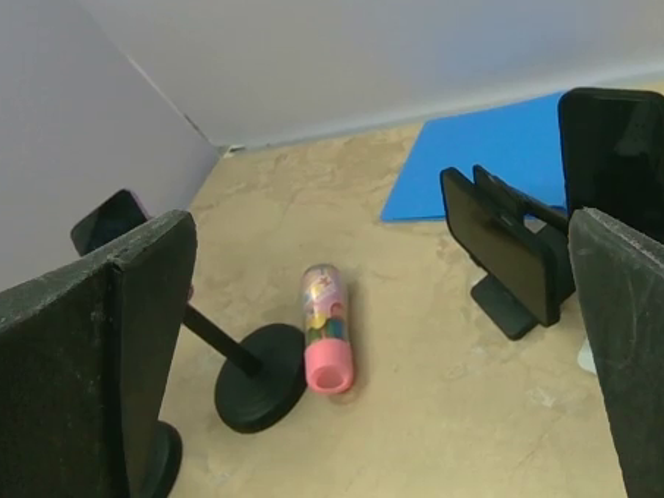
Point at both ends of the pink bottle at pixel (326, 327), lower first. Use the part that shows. (329, 393) and (323, 264)
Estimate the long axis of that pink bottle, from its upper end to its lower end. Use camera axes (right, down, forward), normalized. (0.05, 0.74, -0.67)
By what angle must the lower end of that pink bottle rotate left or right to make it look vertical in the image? Turn it 3° left
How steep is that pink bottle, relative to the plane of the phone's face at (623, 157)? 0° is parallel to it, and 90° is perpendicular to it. 38°
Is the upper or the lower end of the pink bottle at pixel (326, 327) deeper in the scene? Upper
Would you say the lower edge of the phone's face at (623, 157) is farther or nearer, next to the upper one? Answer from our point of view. Farther
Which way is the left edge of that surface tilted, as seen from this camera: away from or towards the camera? Away
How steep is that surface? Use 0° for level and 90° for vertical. 64°
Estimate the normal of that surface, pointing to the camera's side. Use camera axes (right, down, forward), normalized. (-0.76, 0.44, -0.48)
